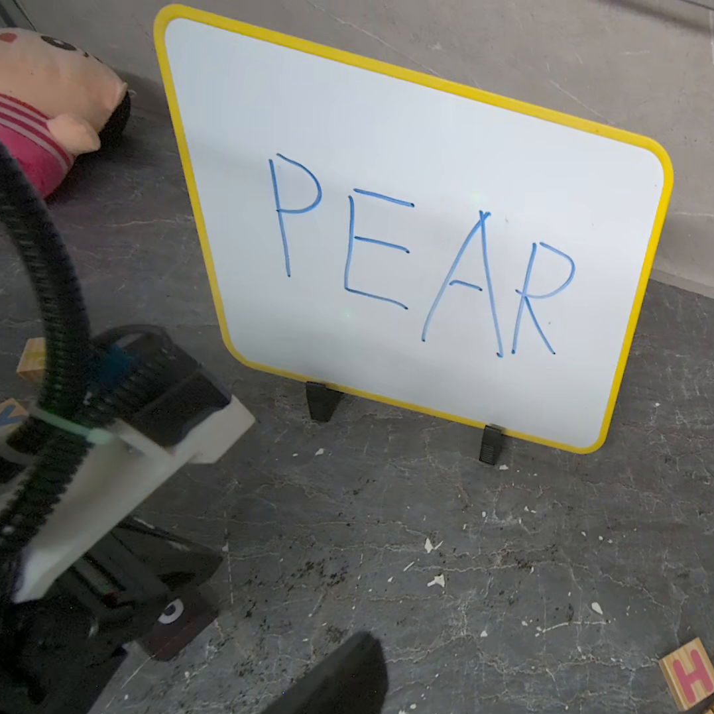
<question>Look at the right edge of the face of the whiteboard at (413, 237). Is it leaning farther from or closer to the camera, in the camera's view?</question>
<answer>Closer.</answer>
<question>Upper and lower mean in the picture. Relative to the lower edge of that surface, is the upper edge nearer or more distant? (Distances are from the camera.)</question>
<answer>Nearer.</answer>
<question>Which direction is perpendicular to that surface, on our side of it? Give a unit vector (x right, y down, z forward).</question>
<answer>(-0.51, 0.44, -0.74)</answer>
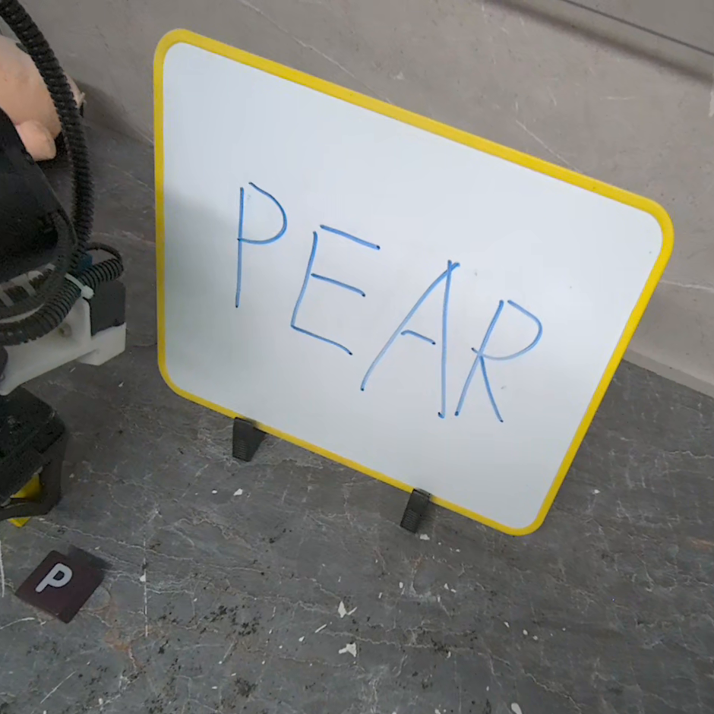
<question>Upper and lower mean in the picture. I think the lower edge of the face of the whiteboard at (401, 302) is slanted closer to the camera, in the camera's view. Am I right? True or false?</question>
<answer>False.</answer>
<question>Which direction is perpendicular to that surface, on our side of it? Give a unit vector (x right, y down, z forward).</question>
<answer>(-0.38, 0.31, -0.87)</answer>
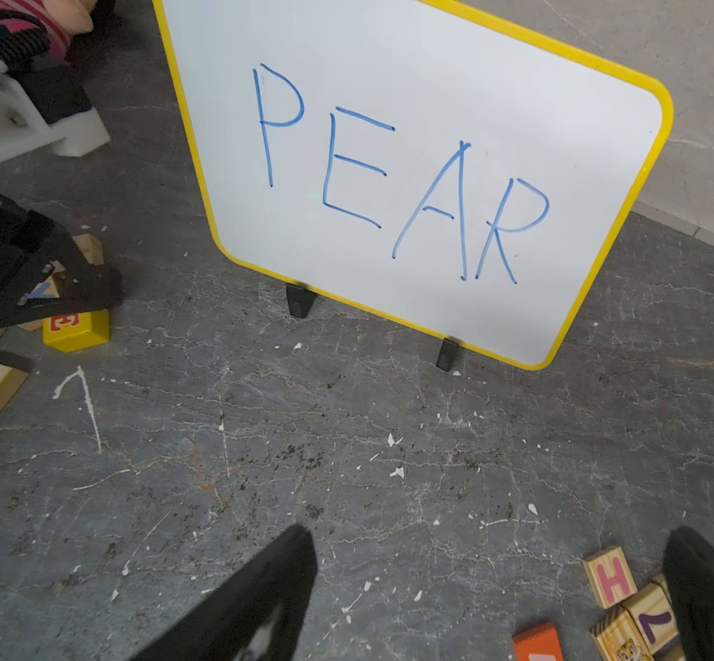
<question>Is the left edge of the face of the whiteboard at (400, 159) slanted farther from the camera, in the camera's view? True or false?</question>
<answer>True.</answer>
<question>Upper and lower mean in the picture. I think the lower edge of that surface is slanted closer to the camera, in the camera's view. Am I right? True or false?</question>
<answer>False.</answer>
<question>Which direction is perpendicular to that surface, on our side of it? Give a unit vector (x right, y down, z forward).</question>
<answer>(-0.45, 0.62, -0.64)</answer>
